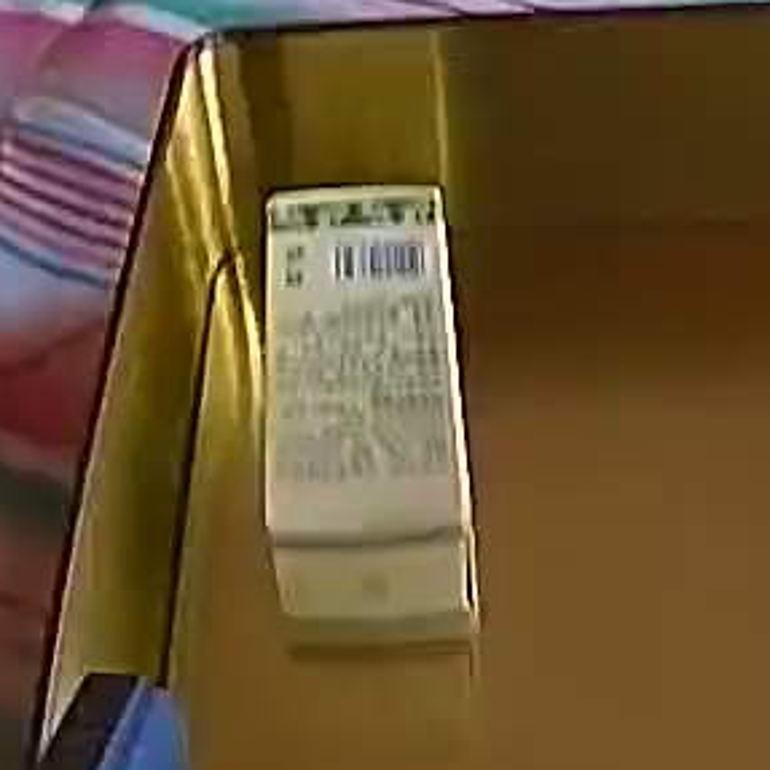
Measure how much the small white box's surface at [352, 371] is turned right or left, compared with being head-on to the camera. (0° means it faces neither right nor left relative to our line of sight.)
4 degrees left.

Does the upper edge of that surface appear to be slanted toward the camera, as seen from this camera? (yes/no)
No.

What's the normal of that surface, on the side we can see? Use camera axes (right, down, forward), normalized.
x=-0.04, y=-0.64, z=-0.77

